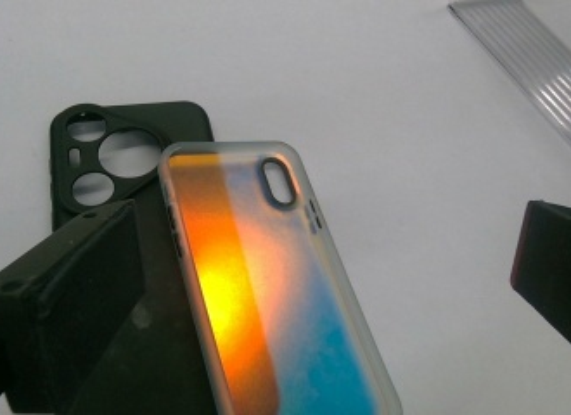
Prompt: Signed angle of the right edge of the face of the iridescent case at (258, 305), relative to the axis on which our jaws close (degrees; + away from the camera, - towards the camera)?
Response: 17

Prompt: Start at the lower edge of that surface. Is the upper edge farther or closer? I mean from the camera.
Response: farther

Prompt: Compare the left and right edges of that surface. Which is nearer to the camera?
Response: the left edge

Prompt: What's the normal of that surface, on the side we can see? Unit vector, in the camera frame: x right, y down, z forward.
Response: x=0.30, y=-0.46, z=-0.84

